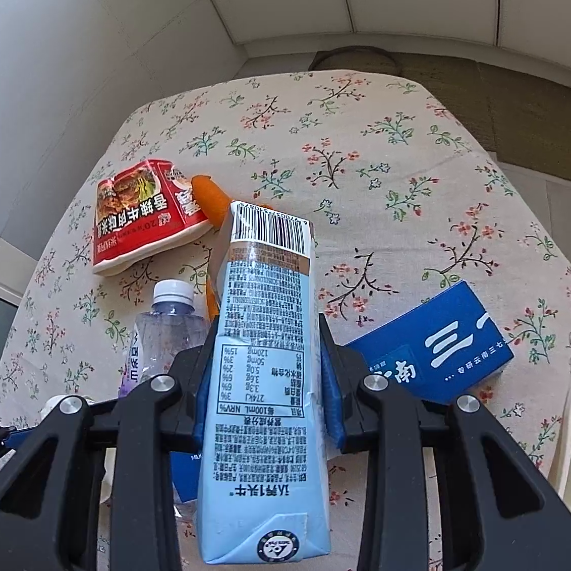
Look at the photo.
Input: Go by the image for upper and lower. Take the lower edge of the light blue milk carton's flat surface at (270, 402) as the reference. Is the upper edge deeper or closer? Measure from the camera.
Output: deeper
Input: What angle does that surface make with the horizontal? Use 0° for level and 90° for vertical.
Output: 27 deg
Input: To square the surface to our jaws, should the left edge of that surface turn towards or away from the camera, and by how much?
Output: turn it 4 deg away from the camera
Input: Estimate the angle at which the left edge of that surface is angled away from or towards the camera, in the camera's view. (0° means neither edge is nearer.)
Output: 4 deg towards the camera
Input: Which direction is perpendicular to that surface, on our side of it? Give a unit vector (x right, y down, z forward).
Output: x=0.11, y=-0.56, z=-0.82
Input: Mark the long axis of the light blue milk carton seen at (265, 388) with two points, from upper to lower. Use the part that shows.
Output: (276, 202) and (254, 567)
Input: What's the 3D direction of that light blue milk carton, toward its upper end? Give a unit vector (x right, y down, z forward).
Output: x=0.02, y=-0.83, z=0.56
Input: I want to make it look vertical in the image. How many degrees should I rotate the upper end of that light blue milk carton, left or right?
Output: turn it 3 deg left
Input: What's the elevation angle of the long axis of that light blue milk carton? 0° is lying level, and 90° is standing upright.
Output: 15 deg
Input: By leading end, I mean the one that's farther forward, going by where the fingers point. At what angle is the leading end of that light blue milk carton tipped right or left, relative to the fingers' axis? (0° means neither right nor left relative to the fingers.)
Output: 4 deg right
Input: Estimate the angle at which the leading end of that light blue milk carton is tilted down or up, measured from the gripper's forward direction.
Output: 34 deg up
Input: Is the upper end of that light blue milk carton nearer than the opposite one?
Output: no
